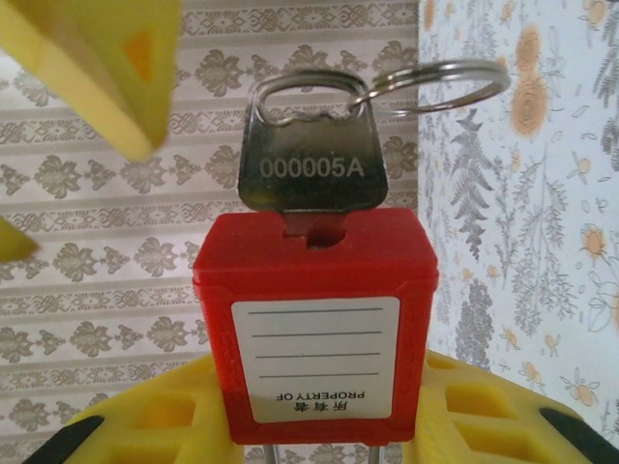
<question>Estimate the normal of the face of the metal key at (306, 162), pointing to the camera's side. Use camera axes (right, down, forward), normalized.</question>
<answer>[-0.03, 0.18, -0.98]</answer>
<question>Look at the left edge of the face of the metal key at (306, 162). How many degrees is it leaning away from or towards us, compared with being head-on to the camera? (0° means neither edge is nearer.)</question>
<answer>2 degrees away</answer>
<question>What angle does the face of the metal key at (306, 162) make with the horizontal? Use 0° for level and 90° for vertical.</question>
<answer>86 degrees</answer>
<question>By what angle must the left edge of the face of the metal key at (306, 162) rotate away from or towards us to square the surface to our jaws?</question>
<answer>turn it 1 degree towards us</answer>
